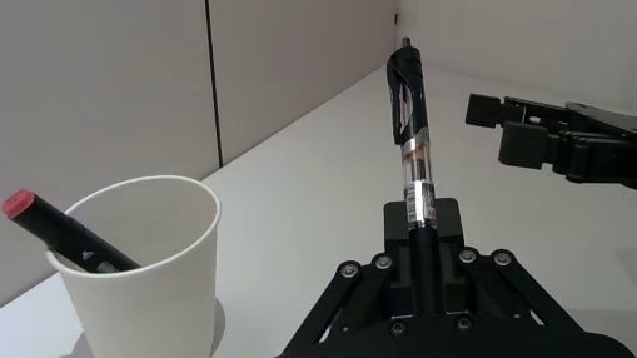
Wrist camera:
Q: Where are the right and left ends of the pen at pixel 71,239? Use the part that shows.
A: 132,276 and 6,199
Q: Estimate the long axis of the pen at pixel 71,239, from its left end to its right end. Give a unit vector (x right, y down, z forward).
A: x=0.52, y=0.56, z=0.64
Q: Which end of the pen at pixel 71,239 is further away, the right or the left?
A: right
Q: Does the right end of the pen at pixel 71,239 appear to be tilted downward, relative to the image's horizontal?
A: yes
